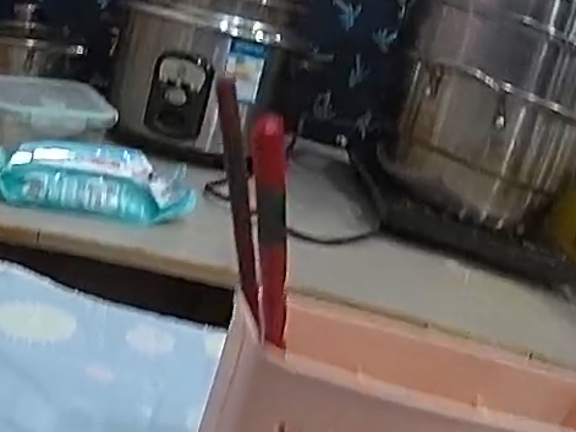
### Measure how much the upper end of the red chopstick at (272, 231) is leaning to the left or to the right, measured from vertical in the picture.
2 degrees left

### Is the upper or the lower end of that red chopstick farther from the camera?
lower

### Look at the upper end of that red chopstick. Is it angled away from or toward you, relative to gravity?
toward

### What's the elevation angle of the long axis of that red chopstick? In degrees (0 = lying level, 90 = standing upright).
69 degrees

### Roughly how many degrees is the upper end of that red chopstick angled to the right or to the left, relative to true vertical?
16 degrees left

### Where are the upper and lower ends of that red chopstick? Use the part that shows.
(267, 114) and (273, 348)

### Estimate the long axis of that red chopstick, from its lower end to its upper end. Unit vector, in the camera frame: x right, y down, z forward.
(0.00, -0.86, -0.50)

